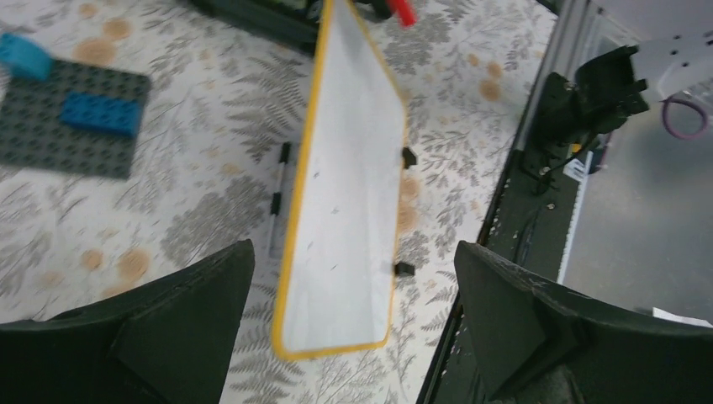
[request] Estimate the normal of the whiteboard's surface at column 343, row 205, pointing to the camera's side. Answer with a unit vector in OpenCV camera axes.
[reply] (0.91, -0.01, -0.42)
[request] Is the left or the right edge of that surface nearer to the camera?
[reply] the left edge
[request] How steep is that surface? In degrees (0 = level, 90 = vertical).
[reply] 51 degrees
